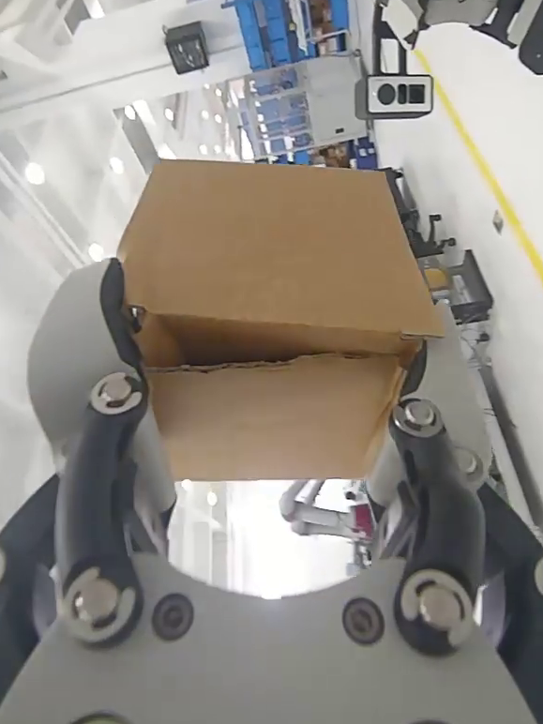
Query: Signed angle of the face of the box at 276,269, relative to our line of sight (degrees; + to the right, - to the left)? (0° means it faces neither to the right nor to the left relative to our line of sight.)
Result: 3
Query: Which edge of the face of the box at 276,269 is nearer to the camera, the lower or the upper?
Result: The lower edge.
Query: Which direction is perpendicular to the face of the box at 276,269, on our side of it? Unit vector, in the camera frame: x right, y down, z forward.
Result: [0.03, -0.62, -0.78]
